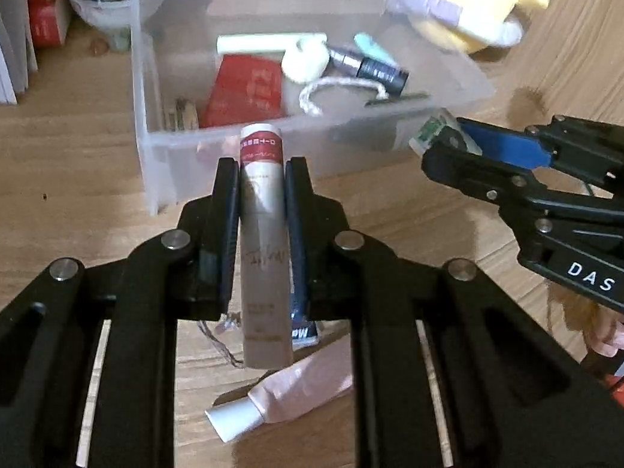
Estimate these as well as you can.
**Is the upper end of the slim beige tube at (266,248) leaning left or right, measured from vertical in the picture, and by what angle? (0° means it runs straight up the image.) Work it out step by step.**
Ends: upper (262,123); lower (269,370)
Result: Left by 1 degree

